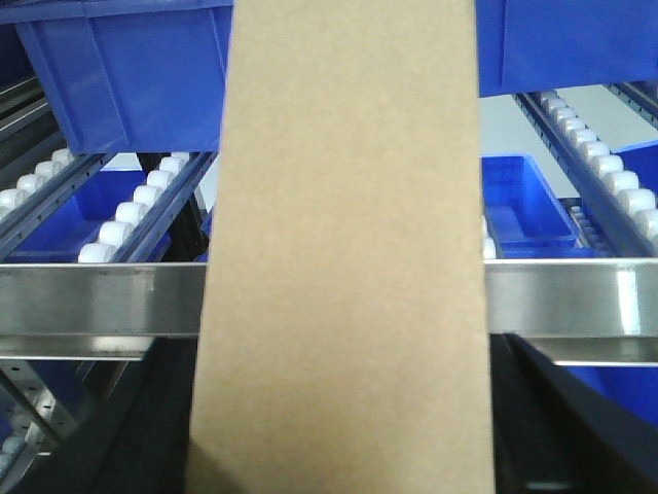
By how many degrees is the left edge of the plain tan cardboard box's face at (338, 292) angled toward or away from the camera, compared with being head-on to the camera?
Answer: 2 deg away.
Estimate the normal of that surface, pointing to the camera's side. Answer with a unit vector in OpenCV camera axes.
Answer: x=-0.06, y=-0.21, z=-0.98
